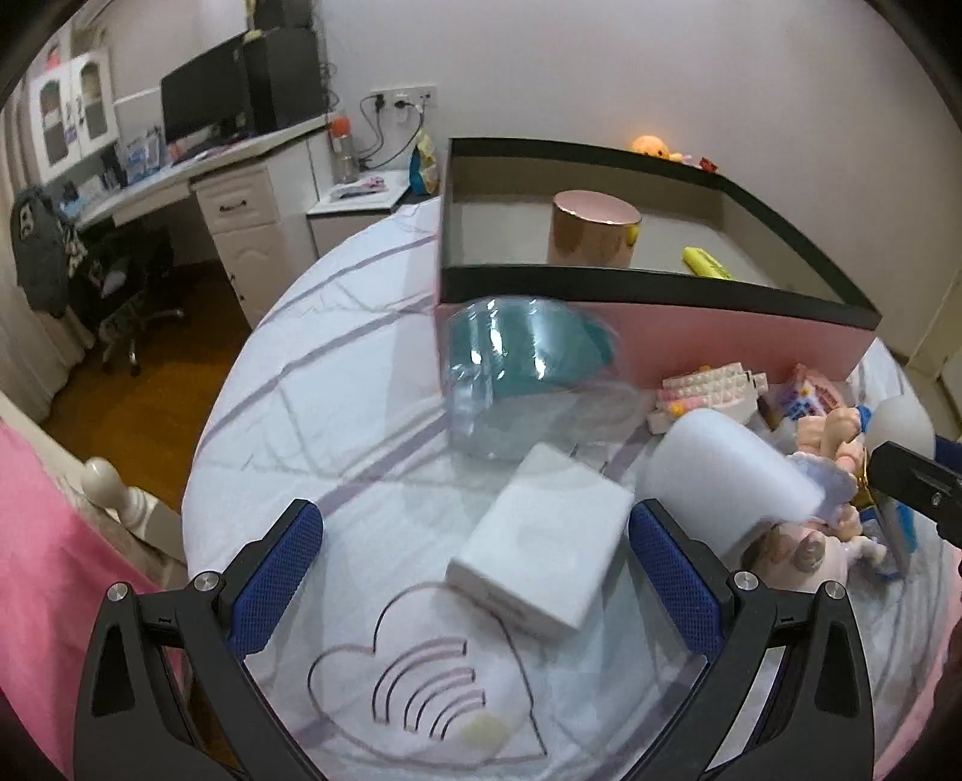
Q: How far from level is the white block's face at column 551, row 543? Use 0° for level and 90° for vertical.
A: 1 degree
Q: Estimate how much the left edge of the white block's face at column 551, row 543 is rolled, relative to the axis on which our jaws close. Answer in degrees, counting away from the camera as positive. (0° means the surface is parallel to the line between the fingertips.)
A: 0
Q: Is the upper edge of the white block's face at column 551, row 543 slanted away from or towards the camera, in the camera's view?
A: away from the camera
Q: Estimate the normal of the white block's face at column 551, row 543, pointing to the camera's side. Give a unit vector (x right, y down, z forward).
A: x=0.03, y=-0.67, z=-0.74
